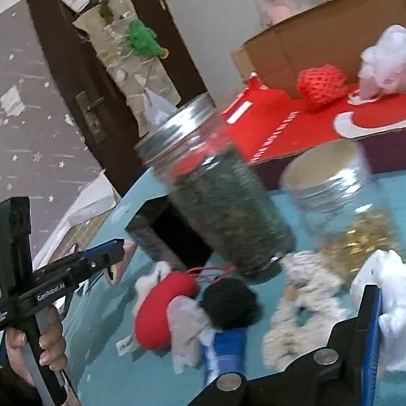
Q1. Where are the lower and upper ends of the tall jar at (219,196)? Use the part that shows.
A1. (277,272) and (170,116)

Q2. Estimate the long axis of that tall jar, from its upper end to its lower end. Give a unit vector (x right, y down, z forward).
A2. x=0.58, y=0.75, z=0.31

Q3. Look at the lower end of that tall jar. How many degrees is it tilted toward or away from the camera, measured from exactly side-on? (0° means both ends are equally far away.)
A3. Away from the camera by 21°

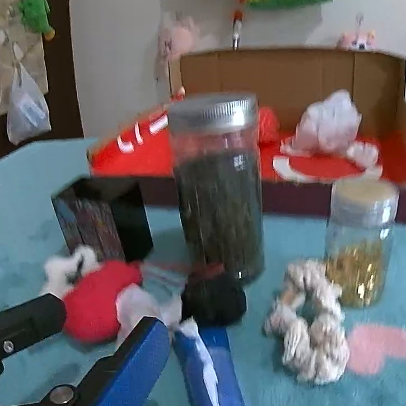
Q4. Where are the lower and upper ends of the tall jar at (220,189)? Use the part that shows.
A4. (233,284) and (212,93)

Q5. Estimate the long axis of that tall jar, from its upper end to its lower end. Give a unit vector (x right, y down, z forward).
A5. x=0.13, y=0.88, z=0.45

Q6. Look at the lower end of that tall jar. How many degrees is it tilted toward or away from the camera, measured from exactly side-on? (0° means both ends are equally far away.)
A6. Away from the camera by 27°

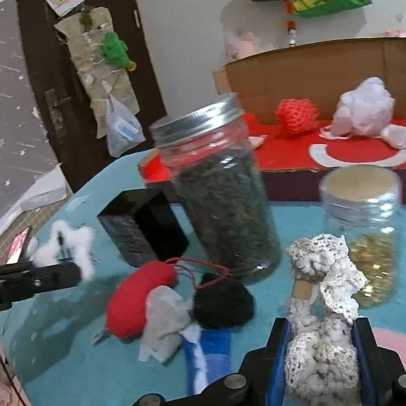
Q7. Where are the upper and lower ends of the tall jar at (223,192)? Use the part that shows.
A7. (190,105) and (262,278)

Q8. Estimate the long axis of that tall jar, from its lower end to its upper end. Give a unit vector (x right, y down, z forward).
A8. x=-0.41, y=-0.81, z=-0.41

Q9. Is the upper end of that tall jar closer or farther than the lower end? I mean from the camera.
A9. Closer

